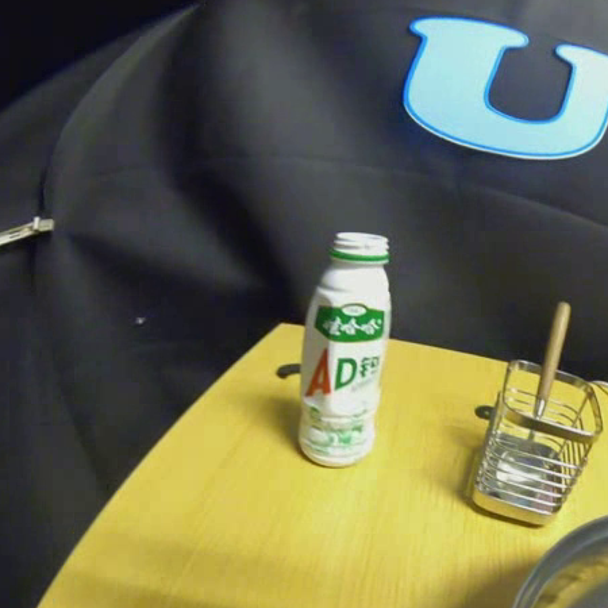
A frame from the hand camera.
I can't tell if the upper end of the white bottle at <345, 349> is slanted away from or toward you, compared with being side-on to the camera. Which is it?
Toward me.
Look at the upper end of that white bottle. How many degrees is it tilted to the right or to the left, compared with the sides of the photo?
To the right by 7 degrees.
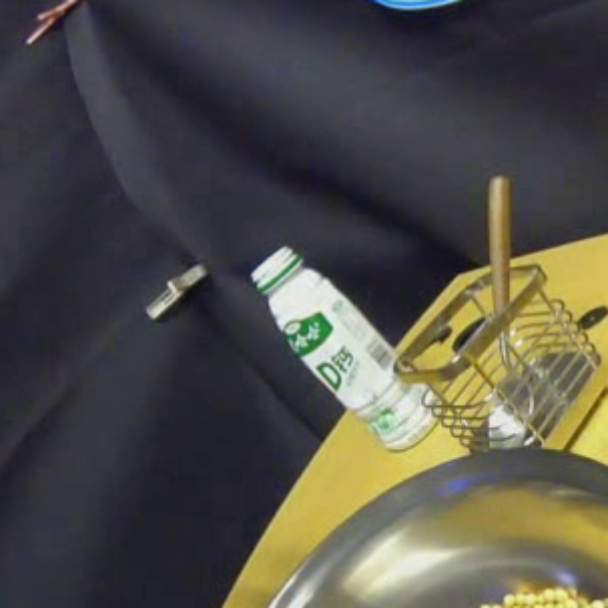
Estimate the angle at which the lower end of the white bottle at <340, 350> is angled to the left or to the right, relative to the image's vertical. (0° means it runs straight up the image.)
To the right by 38 degrees.
